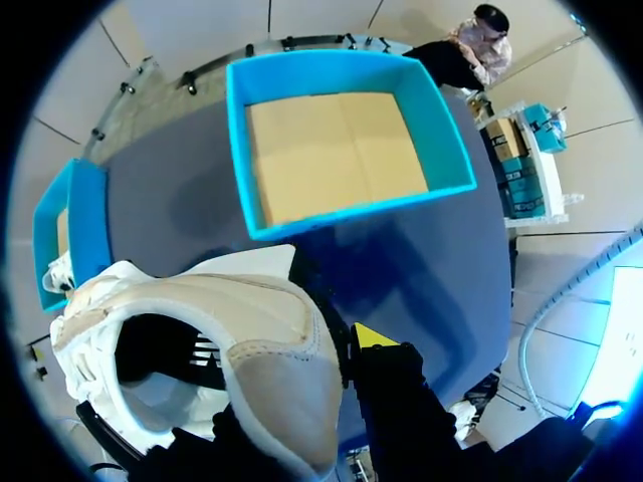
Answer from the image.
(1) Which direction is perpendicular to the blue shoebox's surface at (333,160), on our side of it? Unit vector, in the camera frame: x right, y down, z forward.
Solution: (0.16, -0.02, -0.99)
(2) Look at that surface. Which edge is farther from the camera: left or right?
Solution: Right
